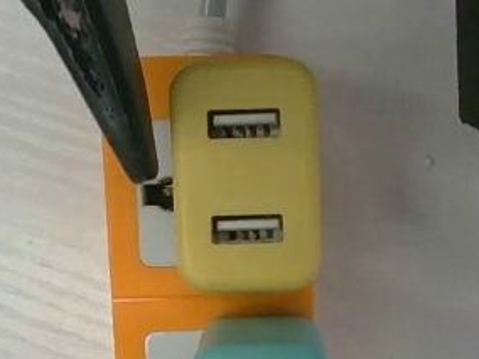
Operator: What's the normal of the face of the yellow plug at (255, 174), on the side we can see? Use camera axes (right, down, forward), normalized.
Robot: (0.01, -0.10, -0.99)
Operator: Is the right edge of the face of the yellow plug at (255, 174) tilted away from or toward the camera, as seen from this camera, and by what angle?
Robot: 2 degrees away
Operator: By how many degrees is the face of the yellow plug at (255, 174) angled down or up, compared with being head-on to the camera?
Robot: 6 degrees up
